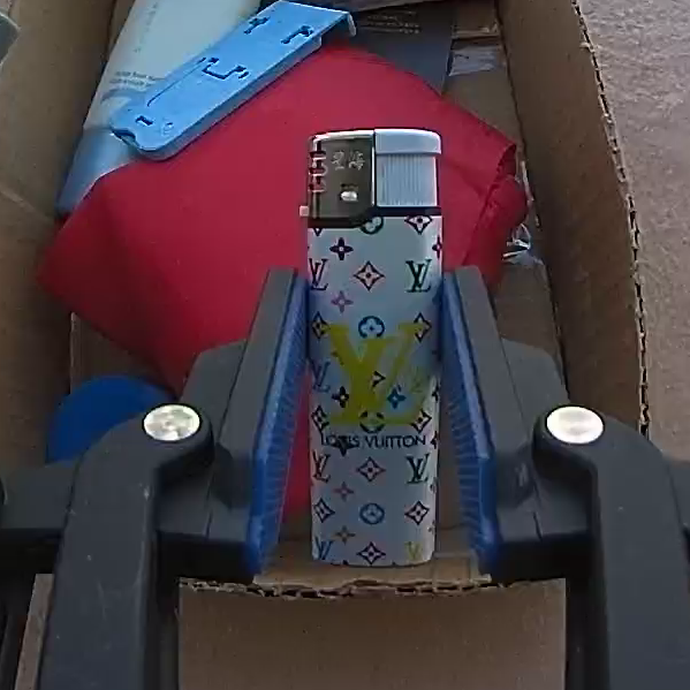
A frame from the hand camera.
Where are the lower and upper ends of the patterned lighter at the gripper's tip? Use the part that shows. 380,566 and 366,129
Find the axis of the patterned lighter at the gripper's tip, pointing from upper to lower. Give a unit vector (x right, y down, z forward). x=0.03, y=0.97, z=0.23
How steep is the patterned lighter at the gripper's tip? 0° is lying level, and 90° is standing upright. 25 deg
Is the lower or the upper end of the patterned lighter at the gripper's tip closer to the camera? the upper end
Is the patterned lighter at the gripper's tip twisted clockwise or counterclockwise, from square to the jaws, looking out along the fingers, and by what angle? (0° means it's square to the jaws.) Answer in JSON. {"direction": "counterclockwise", "degrees": 2}
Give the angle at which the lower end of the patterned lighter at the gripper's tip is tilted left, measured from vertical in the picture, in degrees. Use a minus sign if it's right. -2
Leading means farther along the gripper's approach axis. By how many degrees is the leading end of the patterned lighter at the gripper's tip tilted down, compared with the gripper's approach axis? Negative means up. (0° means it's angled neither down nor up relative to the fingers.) -69
